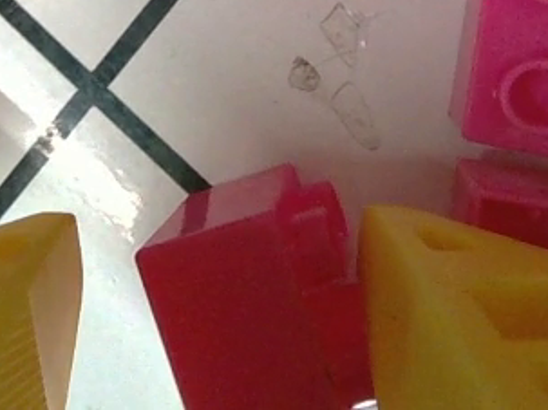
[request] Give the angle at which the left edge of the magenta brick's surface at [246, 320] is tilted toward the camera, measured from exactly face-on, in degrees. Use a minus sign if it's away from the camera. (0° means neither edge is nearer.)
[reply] -8
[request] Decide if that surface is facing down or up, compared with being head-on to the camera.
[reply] down
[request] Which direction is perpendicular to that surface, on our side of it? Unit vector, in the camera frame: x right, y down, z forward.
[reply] [-0.09, 0.26, -0.96]
